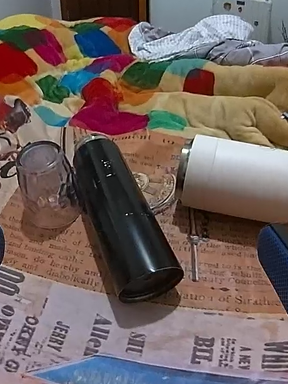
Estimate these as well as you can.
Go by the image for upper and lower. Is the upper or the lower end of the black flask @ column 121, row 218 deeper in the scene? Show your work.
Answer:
Ends: upper column 91, row 137; lower column 153, row 298
Axis, lower to upper (right, down, forward): [-0.34, -0.70, 0.63]
Result: The upper end
